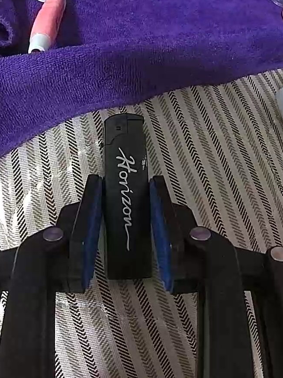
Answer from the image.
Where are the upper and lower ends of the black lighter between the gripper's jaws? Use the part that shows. <124, 112> and <130, 280>
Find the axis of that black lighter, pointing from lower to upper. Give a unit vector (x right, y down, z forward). [-0.05, -0.99, 0.14]
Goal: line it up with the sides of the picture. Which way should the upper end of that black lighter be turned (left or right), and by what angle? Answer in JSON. {"turn": "right", "degrees": 2}
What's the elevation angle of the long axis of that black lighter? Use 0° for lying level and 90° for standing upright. 6 deg
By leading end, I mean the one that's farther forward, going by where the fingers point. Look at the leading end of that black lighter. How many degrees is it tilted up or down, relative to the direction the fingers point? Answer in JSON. {"direction": "up", "degrees": 50}
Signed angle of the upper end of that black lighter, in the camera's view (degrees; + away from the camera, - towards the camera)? 7
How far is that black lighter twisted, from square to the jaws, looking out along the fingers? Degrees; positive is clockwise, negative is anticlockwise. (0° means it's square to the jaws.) -3
